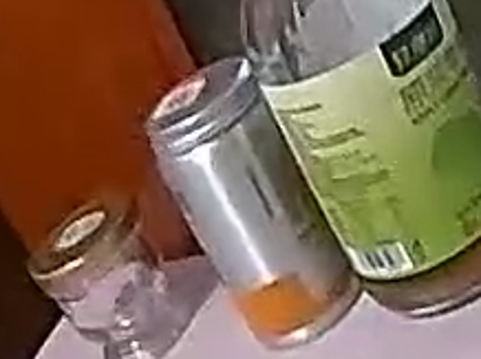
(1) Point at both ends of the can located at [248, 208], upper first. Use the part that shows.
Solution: [183, 81] and [318, 334]
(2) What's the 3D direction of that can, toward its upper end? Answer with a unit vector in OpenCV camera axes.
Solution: [-0.48, -0.81, -0.33]
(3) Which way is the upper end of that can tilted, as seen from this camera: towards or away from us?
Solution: Towards.
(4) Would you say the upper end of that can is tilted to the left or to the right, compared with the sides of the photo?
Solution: Left.
